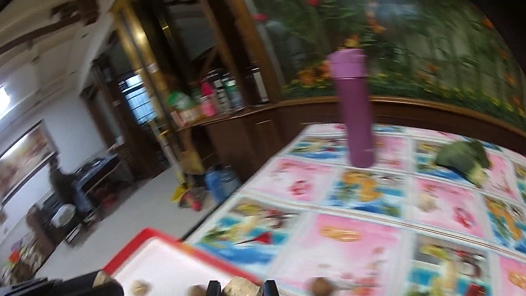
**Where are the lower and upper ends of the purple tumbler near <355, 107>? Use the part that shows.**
<362, 167> and <341, 49>

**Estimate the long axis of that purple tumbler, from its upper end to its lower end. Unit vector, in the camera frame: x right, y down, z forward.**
(0.29, 0.89, 0.34)

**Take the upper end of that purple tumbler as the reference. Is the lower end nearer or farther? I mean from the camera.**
farther

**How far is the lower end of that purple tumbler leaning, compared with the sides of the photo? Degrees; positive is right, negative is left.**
10

